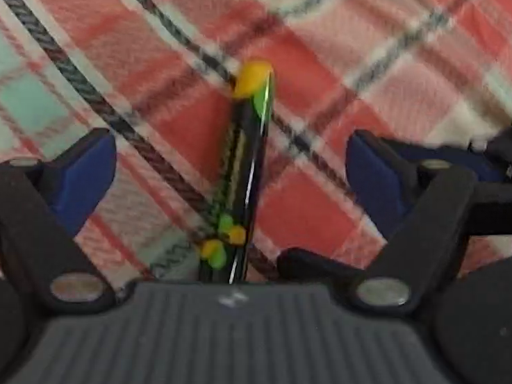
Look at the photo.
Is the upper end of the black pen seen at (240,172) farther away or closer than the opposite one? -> farther away
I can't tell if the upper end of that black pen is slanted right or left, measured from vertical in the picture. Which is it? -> right
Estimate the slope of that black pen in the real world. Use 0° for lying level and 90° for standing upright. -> 0°
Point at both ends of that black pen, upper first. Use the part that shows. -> (259,60) and (219,284)
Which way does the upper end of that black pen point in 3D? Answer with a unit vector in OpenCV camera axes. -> (0.14, -0.91, 0.39)
